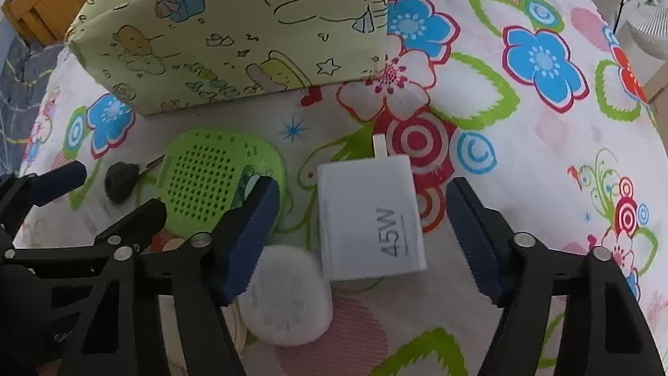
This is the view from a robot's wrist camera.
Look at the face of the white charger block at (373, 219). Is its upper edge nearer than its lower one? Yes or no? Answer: no
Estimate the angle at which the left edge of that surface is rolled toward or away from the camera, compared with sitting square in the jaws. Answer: away by 3 deg
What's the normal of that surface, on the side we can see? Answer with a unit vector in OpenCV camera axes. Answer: [-0.14, -0.27, -0.95]
